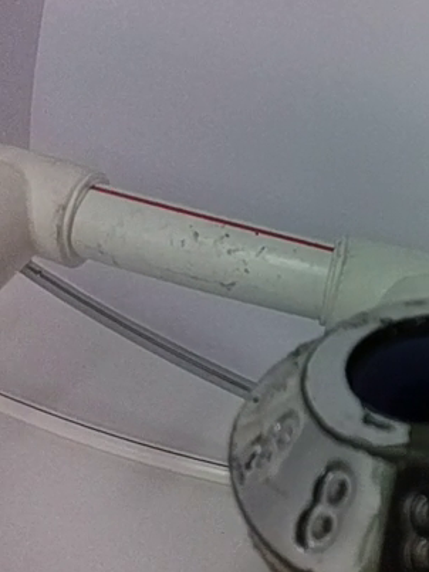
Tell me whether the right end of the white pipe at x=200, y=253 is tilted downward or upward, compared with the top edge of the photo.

Downward.

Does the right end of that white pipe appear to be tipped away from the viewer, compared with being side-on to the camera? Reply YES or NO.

NO

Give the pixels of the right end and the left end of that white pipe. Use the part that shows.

x=326, y=288 and x=74, y=215

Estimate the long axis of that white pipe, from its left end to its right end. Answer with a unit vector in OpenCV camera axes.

(0.95, 0.26, -0.19)

